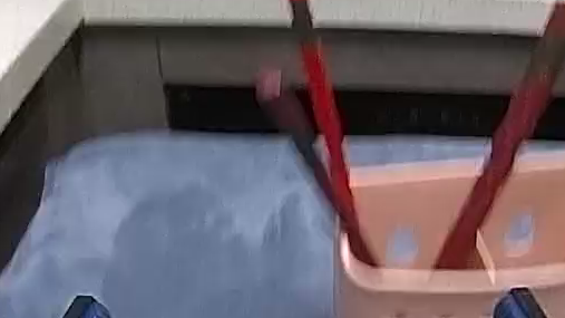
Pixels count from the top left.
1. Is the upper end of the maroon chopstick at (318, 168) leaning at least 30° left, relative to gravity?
no
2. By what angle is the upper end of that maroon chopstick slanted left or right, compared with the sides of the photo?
left by 29°
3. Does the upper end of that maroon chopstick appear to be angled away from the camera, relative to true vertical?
no
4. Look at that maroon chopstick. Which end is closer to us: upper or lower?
upper
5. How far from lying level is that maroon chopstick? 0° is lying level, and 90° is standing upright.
67°
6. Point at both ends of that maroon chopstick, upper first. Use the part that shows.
(263, 71) and (373, 266)
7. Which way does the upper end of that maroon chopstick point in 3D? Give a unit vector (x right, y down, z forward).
(-0.36, -0.59, -0.72)
